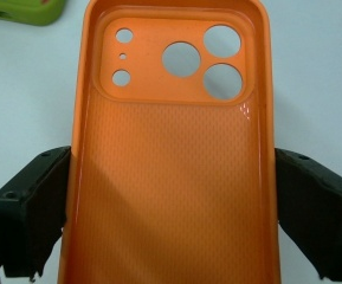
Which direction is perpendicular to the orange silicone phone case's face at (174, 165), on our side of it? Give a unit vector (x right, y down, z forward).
x=0.09, y=-0.21, z=-0.97
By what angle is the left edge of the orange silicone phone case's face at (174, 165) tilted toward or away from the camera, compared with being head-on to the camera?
toward the camera by 6°
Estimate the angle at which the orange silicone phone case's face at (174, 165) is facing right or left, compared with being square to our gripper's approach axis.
left by 1°
